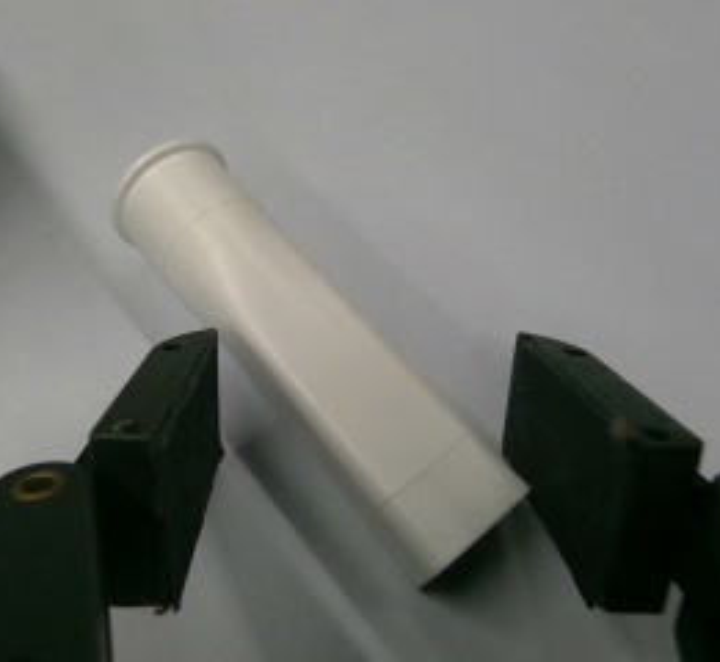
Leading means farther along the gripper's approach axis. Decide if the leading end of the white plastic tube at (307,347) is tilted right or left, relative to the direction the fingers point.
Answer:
Left.
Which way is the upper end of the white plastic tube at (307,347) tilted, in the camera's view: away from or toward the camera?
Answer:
Away.
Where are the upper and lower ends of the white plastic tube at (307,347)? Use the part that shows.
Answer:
(142,159) and (475,539)
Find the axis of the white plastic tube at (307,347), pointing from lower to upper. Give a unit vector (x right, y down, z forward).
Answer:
[-0.65, -0.69, 0.32]
